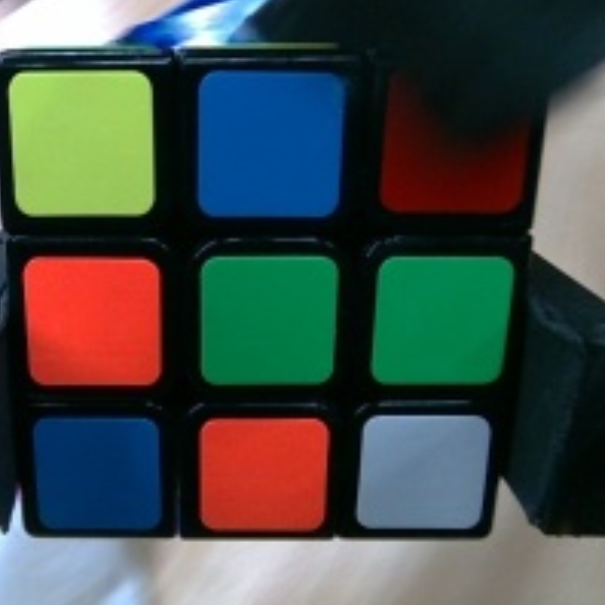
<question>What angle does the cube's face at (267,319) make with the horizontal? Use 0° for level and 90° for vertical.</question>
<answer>61°.</answer>
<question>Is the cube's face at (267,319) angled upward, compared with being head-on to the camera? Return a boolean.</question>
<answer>False</answer>
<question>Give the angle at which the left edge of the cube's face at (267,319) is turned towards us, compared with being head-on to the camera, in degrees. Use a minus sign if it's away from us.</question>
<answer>2</answer>
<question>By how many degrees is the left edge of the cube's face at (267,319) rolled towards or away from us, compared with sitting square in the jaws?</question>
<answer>Away from us by 5°.</answer>
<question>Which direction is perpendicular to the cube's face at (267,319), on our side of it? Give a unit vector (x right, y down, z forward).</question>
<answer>x=0.09, y=0.30, z=-0.95</answer>
